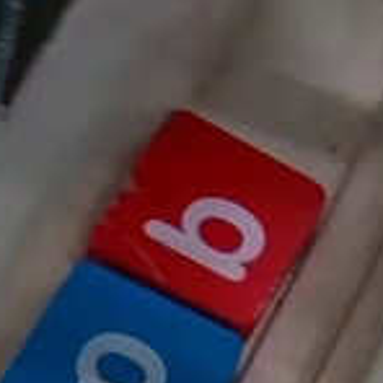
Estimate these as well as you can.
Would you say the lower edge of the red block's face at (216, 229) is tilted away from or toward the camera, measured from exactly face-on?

Toward the camera.

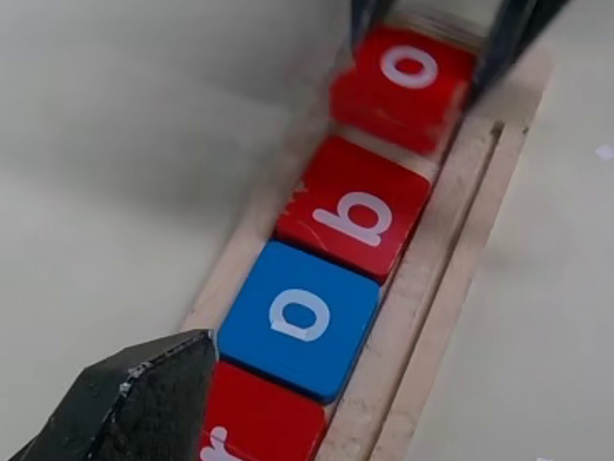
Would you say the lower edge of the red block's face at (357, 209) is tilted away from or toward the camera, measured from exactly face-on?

Toward the camera.

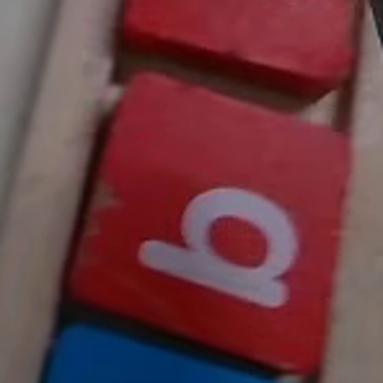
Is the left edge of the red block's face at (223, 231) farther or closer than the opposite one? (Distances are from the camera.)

Closer.

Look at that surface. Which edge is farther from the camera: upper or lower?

The upper edge.

